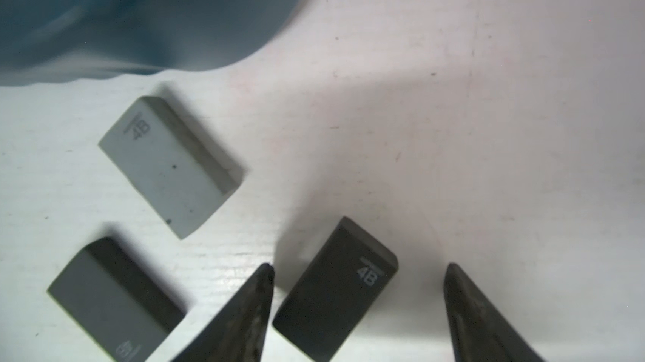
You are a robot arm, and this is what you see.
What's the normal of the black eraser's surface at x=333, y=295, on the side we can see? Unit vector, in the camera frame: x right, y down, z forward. x=-0.15, y=0.25, z=-0.96
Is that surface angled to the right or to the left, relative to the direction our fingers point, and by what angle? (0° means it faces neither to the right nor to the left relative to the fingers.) 2 degrees left.
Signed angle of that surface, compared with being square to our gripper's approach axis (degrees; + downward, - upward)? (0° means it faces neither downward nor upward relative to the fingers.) -22
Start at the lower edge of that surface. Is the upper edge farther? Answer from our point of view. No.
